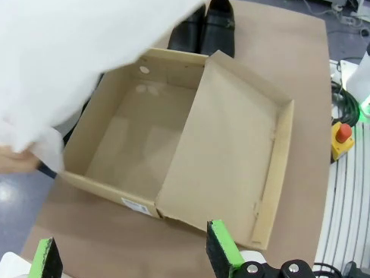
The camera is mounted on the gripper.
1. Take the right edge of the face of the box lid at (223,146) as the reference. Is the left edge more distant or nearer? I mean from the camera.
Nearer.
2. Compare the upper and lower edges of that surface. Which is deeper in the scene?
Upper.
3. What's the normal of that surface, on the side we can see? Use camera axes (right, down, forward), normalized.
(0.48, -0.26, -0.84)
